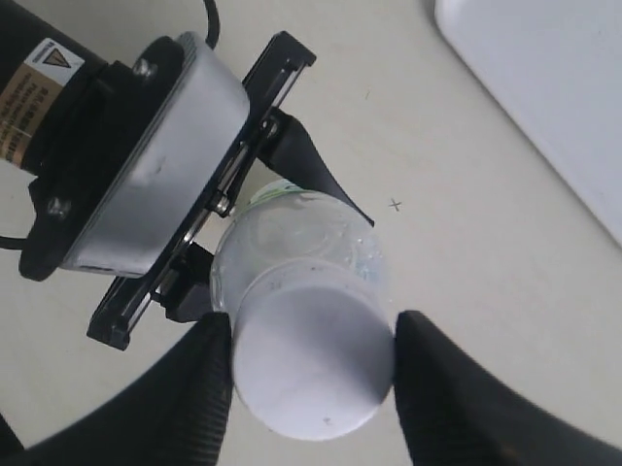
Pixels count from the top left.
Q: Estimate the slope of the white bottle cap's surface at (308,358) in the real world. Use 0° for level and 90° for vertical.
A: 6 degrees.
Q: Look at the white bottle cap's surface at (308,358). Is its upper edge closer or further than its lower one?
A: Closer.
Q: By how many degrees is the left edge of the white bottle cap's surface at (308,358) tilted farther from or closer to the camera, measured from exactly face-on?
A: Closer to the camera by 2 degrees.
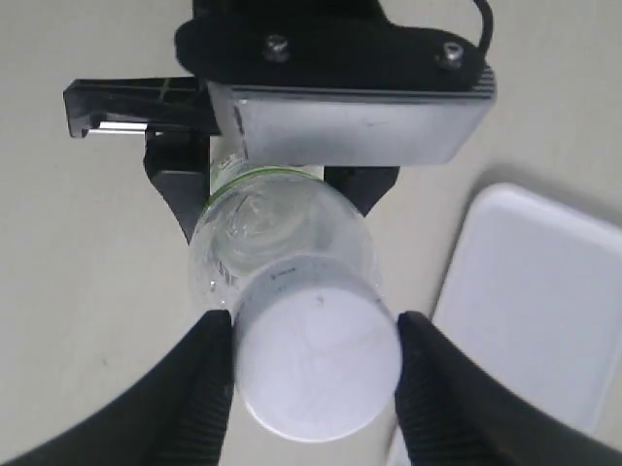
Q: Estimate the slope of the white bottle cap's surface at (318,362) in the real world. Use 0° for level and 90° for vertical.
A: 11 degrees.
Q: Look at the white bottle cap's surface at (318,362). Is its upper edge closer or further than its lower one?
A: Closer.
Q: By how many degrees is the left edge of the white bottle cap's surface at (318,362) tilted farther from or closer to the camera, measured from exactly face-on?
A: Closer to the camera by 7 degrees.
